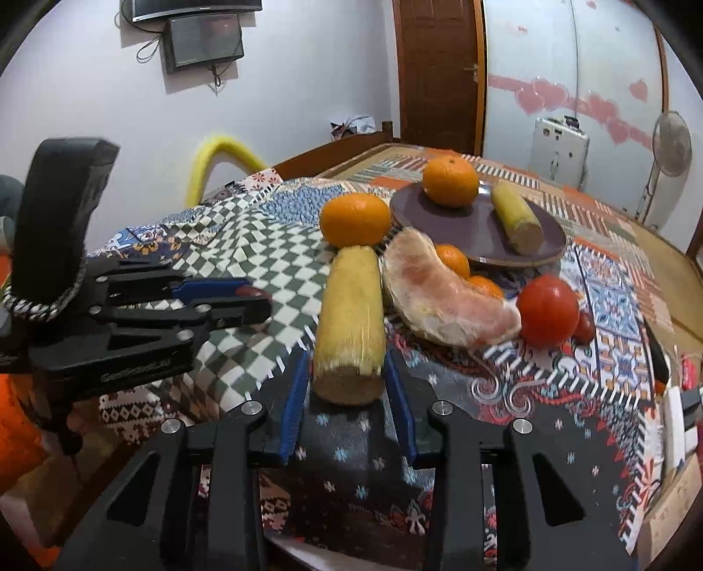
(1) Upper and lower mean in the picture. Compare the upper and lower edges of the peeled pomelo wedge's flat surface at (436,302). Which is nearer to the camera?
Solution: lower
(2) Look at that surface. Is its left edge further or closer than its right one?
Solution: further
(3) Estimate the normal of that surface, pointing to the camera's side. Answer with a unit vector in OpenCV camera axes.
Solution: [-0.58, -0.33, -0.75]
